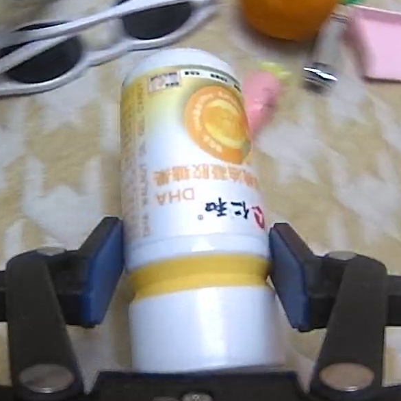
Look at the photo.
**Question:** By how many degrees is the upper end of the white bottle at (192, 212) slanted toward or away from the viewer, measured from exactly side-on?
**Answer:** 23° away

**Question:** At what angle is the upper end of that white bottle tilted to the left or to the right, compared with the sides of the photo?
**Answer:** 5° left

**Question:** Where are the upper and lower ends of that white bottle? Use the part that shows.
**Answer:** (179, 48) and (206, 375)

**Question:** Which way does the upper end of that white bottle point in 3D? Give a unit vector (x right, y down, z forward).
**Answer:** [-0.08, -0.92, 0.38]

